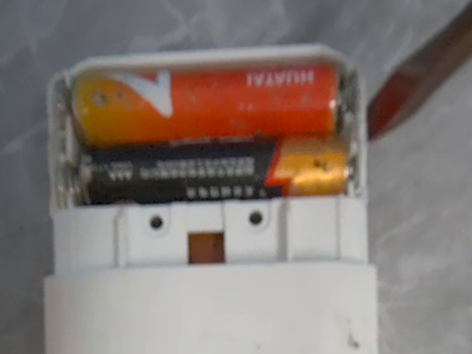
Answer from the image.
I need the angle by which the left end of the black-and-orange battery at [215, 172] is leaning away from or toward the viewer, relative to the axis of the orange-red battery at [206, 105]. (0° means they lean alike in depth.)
Toward by 1°

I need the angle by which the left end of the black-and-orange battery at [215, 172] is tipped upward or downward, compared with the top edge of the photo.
Down by 2°

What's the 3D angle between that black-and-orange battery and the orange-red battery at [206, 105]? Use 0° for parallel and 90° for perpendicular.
1°

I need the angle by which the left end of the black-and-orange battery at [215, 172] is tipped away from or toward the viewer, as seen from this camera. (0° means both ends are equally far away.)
Away by 4°

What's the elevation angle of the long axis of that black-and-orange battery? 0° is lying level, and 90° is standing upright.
6°

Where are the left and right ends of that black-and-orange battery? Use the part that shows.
[80, 176] and [349, 167]

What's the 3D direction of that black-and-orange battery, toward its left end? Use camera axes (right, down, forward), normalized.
x=-1.00, y=0.03, z=0.03

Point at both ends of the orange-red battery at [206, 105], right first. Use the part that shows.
[339, 99] and [74, 111]

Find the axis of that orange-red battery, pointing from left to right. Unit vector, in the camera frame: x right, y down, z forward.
x=1.00, y=-0.03, z=-0.04

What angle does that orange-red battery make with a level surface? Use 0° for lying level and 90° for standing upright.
5°

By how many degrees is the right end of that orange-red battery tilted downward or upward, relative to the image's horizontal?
Up by 3°

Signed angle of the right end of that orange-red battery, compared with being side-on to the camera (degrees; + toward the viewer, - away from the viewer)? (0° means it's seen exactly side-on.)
5

